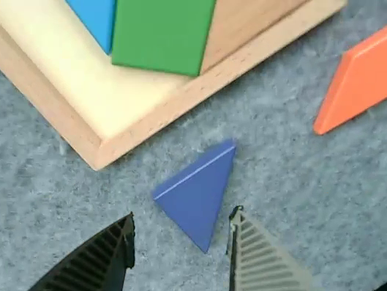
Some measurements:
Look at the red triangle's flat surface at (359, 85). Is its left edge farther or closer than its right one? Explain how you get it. Normal (right, down, forward): [0.10, 0.38, -0.92]
Result: Closer.
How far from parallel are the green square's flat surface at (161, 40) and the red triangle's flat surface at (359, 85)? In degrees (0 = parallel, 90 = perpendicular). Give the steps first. Normal (right, down, forward): [0.11, 0.39, -0.91]
Other normal: [0.10, 0.38, -0.92]
Result: 1 degree.
